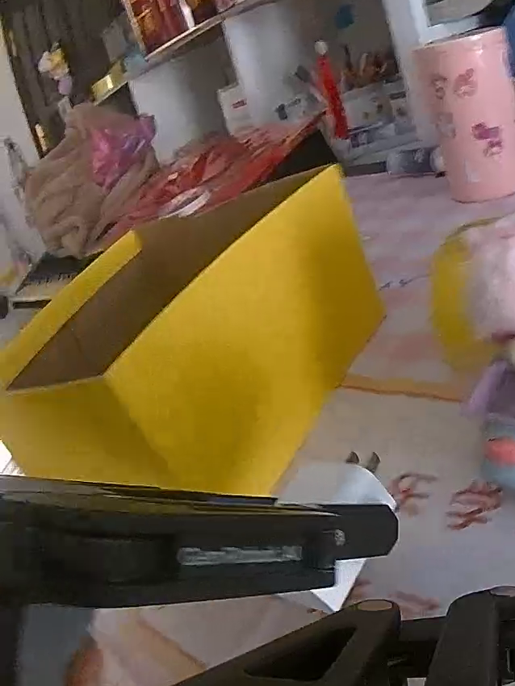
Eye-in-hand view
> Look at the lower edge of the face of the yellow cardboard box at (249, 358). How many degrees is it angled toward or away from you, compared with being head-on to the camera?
Toward by 3°.
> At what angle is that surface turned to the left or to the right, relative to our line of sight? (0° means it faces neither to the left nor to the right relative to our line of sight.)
Right by 45°.
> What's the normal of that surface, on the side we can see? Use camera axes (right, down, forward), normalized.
(0.71, -0.05, -0.70)
